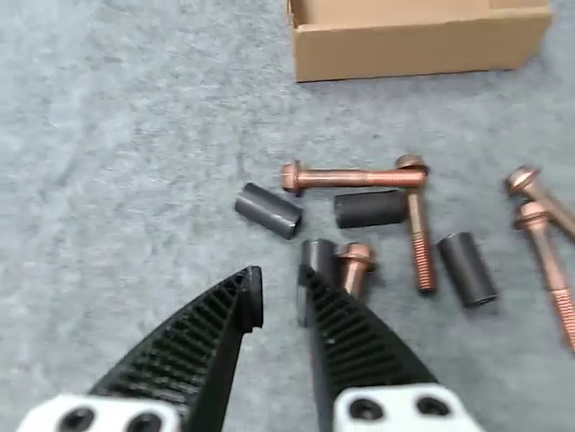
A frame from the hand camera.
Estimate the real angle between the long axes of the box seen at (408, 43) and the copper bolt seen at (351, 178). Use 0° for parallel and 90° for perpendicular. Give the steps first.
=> Ends: left (288, 45); right (547, 42)
Axis, right to left (right, down, forward): x=-0.98, y=-0.07, z=0.16
Other ends: right (425, 178); left (281, 179)
Other axis, left to right: x=0.98, y=0.02, z=-0.17
Result: 3°
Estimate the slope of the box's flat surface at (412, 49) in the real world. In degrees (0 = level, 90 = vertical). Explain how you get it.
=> Normal (right, down, forward): x=-0.03, y=0.92, z=-0.38
Up: x=-0.05, y=-0.41, z=-0.91
Result: 88°
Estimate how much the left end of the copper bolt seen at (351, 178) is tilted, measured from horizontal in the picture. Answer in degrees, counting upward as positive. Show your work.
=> Ends: left (281, 179); right (425, 178)
Result: 0
